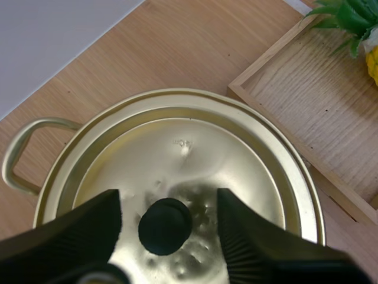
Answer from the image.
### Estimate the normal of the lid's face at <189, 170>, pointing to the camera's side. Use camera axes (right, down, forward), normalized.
(-0.08, -0.28, -0.96)

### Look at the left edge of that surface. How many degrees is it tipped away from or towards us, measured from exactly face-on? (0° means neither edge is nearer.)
away by 5°

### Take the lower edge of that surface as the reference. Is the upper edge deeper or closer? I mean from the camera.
deeper

